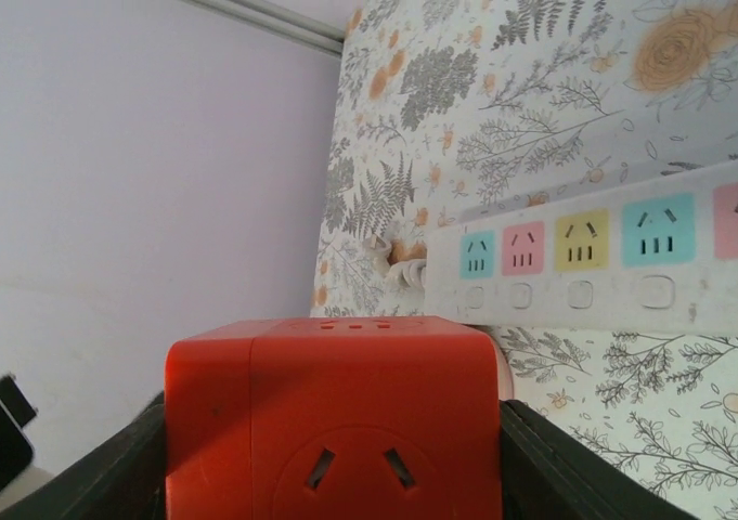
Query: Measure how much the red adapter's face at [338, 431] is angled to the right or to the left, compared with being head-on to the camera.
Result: Right by 1°
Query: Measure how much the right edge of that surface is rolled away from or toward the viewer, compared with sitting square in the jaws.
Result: Away by 2°
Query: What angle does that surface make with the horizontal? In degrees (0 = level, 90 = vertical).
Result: 64°
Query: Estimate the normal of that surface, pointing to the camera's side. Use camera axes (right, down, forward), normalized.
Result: [0.08, -0.10, -0.99]
